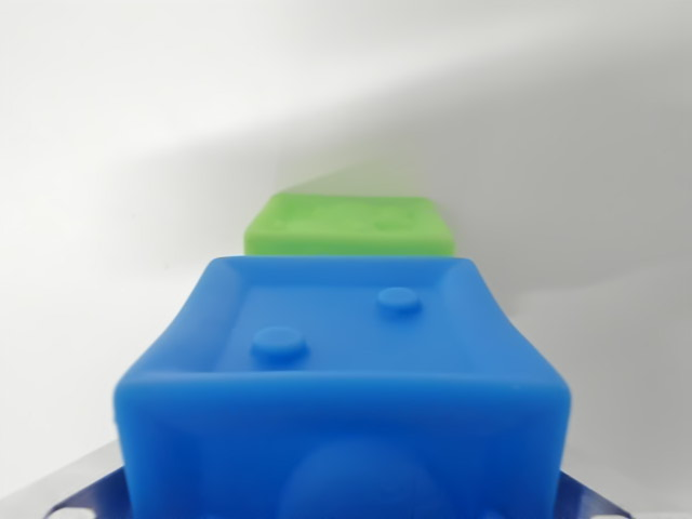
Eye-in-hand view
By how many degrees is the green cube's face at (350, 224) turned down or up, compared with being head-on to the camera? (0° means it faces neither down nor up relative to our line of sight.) 75 degrees up
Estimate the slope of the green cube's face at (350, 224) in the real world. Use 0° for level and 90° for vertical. 88 degrees
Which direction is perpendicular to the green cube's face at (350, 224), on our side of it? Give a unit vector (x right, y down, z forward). (0.03, -0.95, -0.31)
